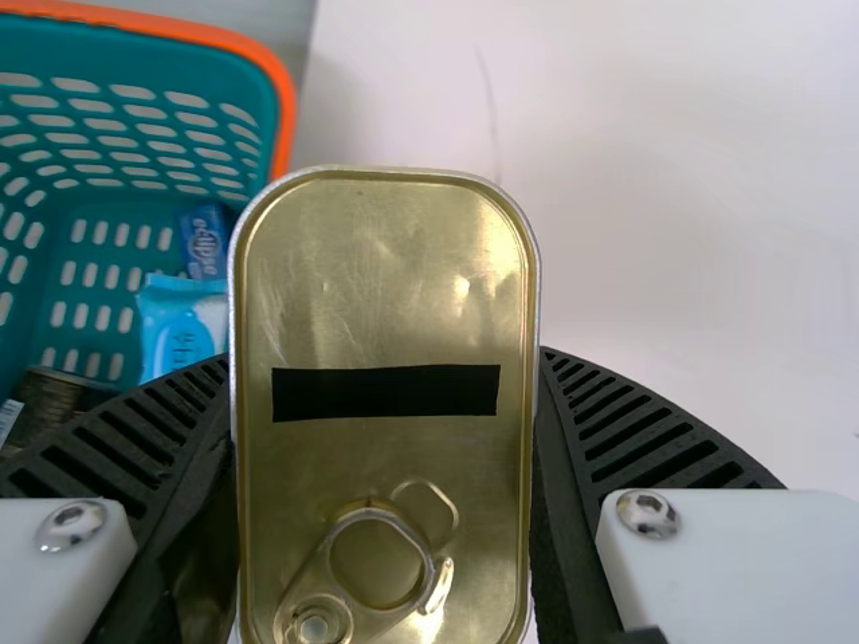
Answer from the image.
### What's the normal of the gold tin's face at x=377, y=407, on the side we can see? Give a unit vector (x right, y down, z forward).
x=0.14, y=0.01, z=-0.99

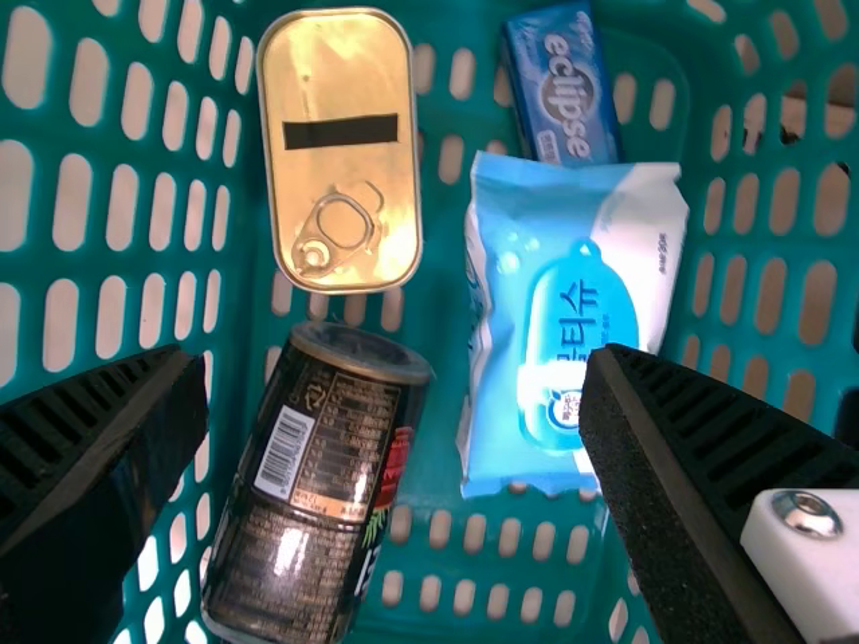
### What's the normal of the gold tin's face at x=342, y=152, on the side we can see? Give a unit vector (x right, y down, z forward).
x=0.01, y=0.18, z=-0.98

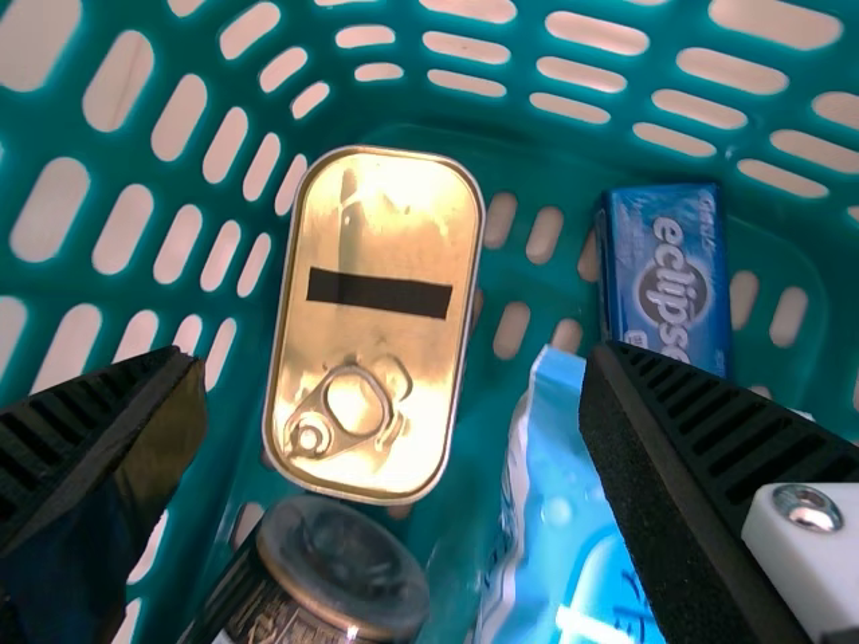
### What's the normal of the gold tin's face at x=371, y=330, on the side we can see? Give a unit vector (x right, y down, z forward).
x=-0.09, y=0.02, z=-1.00

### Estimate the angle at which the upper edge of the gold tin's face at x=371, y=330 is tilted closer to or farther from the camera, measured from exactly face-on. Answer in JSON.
{"direction": "closer", "degrees": 2}

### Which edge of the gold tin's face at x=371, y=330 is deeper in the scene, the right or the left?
Left

